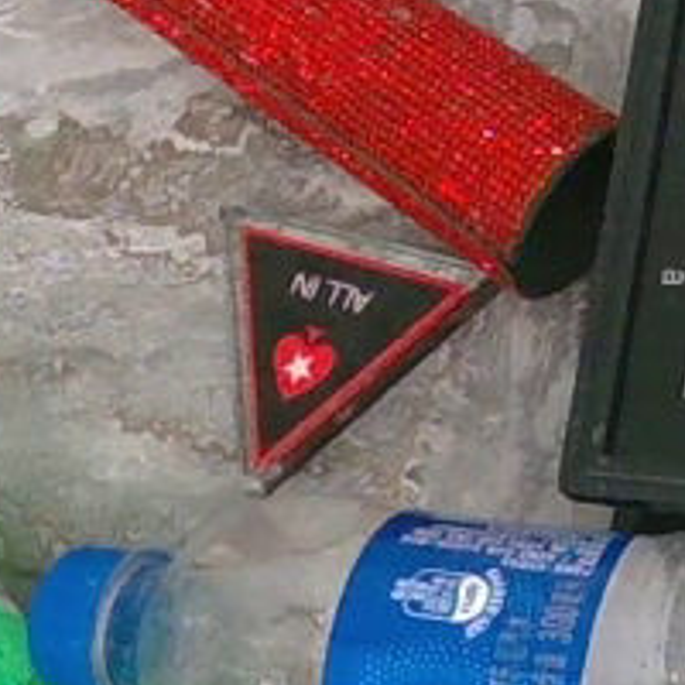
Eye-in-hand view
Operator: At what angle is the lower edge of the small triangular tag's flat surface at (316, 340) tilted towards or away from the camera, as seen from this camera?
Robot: Towards the camera by 23°.
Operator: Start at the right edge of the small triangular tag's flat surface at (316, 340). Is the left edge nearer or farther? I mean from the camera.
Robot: Farther.
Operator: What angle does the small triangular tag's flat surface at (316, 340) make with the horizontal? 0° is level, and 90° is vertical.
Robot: 0°.
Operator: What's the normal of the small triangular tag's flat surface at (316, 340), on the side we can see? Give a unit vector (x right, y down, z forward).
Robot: (-0.41, -0.35, -0.85)
